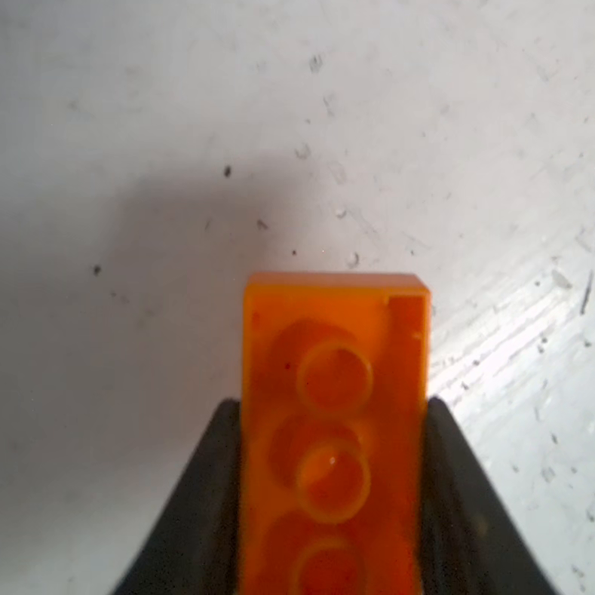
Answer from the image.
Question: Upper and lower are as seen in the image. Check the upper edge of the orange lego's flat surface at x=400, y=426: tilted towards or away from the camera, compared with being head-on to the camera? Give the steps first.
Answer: Normal (right, down, forward): [-0.01, 0.19, -0.98]
Result: towards

